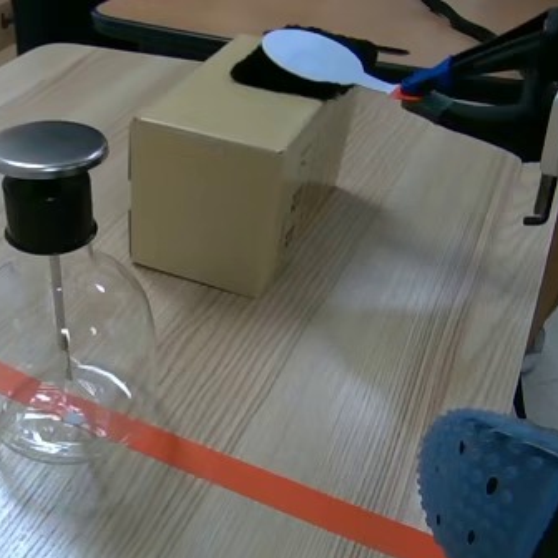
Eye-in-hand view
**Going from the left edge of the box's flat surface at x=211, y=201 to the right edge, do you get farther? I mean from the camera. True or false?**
False.

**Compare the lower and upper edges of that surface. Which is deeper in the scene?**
The lower edge.

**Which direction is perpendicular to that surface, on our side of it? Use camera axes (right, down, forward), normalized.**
(-0.30, 0.51, -0.81)

